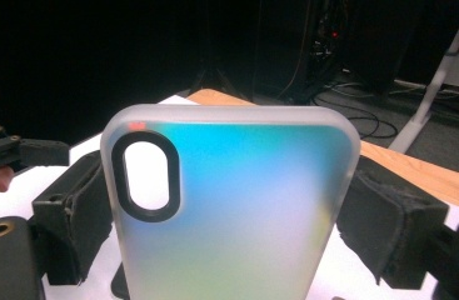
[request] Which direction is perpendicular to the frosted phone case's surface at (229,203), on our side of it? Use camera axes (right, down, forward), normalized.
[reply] (0.12, 0.45, -0.89)
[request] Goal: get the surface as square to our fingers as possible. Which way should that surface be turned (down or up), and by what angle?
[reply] turn it 9 degrees up
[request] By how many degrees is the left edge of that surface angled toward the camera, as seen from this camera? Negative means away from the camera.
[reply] 8
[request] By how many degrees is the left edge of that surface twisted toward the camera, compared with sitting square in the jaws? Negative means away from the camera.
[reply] 0
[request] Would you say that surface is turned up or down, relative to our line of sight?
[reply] down
